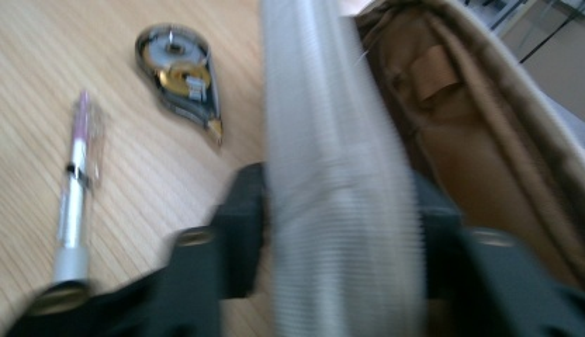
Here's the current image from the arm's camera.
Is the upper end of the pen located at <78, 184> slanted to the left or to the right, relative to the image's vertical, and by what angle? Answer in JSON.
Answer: {"direction": "right", "degrees": 7}
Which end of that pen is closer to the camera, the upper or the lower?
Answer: Lower
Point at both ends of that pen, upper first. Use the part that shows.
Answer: <89, 92> and <67, 281>
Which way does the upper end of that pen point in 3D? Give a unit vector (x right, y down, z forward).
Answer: x=-0.24, y=-0.84, z=0.49
